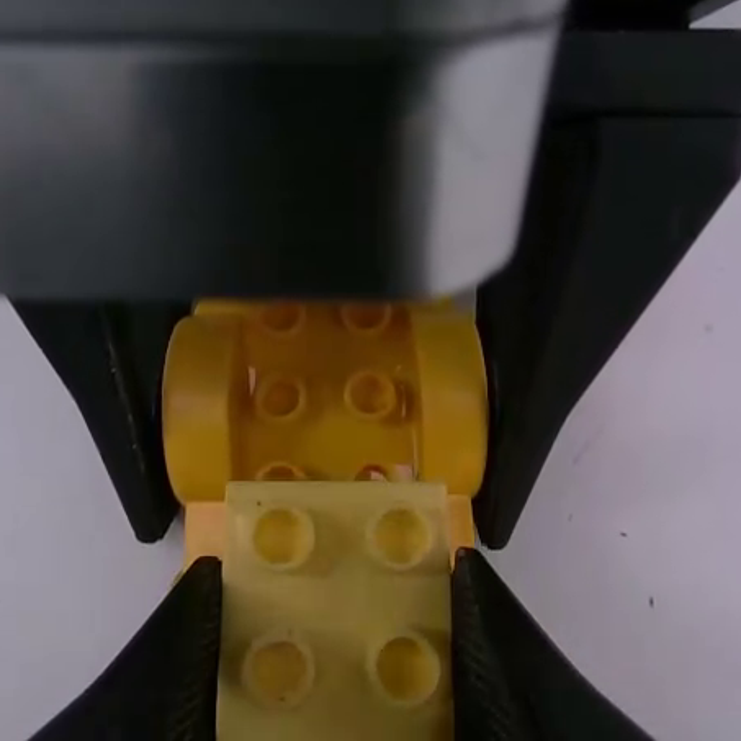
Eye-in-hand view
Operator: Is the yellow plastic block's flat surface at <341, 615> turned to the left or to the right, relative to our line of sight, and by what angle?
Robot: 4° to the right
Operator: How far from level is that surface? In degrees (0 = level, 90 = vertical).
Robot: 7°
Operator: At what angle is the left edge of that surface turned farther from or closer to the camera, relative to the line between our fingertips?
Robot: 4° closer to the camera
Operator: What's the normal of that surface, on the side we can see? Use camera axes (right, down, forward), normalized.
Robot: [0.11, -0.35, -0.93]
